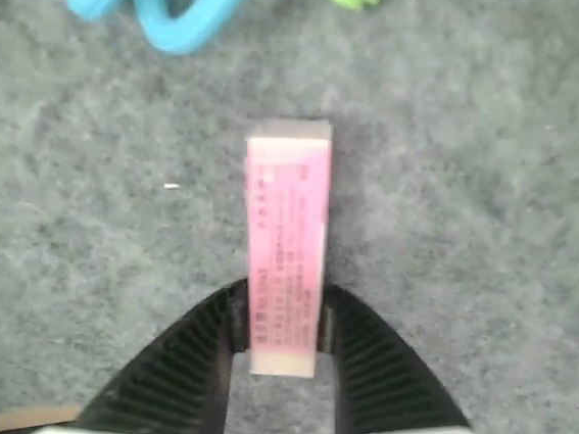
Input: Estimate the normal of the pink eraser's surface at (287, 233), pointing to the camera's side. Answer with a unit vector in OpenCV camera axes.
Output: (-0.12, 0.52, -0.85)
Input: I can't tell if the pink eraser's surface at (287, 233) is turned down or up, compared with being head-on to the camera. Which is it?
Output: down
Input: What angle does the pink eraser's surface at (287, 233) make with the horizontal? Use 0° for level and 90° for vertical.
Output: 8 deg
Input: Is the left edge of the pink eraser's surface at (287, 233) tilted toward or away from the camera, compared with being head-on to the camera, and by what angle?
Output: away by 9 deg
